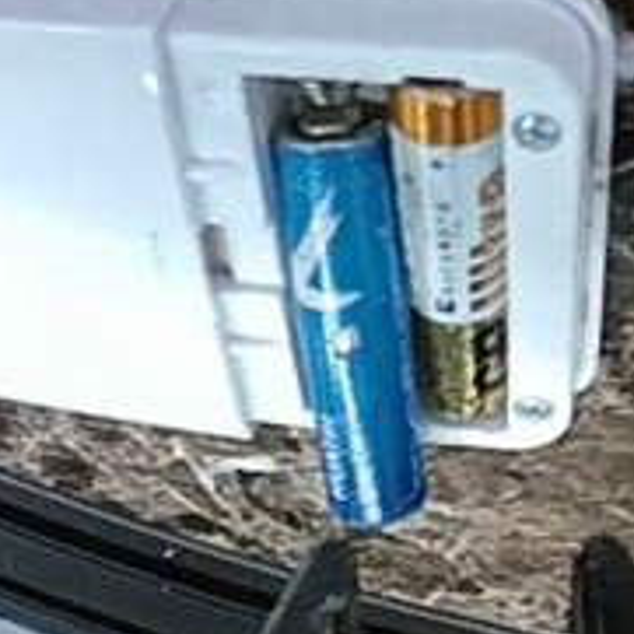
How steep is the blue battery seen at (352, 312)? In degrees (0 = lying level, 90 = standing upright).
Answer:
12°
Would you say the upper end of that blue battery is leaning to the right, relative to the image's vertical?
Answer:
No
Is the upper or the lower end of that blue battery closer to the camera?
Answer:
Upper
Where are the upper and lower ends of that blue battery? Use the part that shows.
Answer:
(321, 97) and (386, 526)
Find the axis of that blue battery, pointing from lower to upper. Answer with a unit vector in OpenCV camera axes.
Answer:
[-0.13, -0.82, -0.56]
